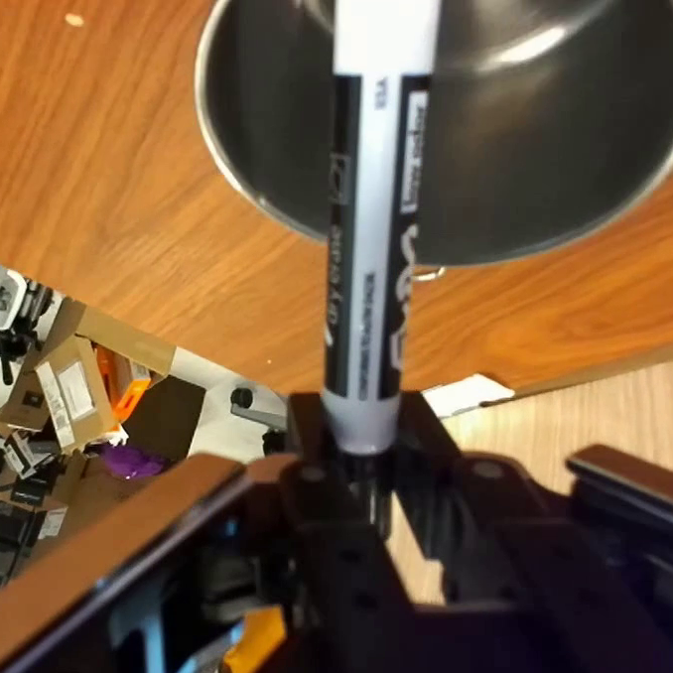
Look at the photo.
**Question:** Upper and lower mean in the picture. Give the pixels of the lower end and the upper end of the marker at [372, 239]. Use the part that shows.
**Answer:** [356, 454] and [391, 0]

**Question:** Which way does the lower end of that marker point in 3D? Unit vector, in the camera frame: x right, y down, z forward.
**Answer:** (-0.05, 0.90, 0.44)

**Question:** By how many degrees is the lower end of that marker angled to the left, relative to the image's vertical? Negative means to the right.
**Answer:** 4

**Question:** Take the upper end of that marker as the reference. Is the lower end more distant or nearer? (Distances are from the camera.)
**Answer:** More distant

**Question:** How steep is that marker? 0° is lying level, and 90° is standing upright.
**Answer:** 35 degrees

